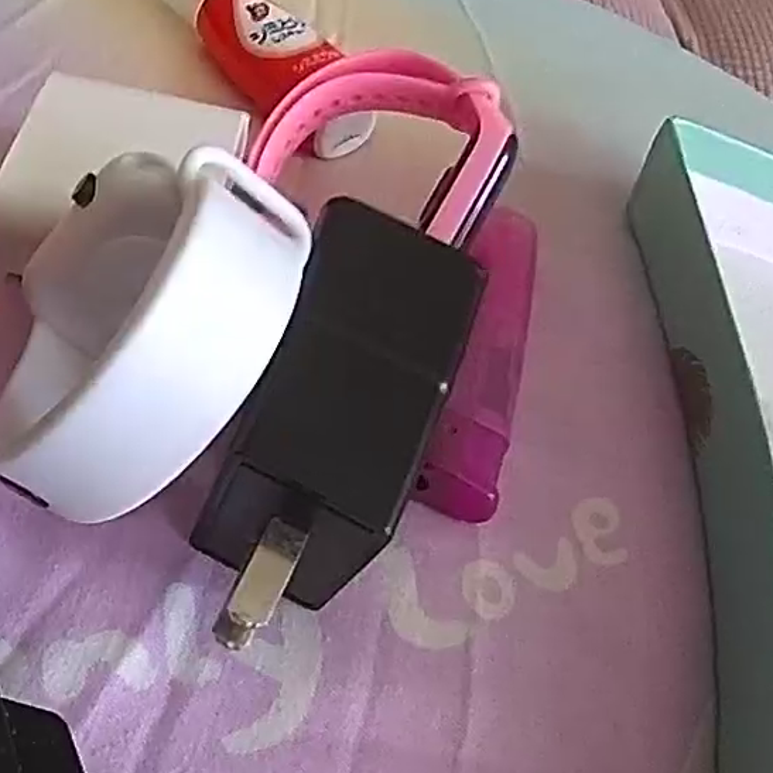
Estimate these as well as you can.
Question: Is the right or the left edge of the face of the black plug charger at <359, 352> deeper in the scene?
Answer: The right edge

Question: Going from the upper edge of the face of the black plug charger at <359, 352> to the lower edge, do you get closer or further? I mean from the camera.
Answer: Closer

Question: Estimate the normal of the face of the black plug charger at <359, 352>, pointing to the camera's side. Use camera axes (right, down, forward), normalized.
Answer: [0.36, -0.43, -0.83]

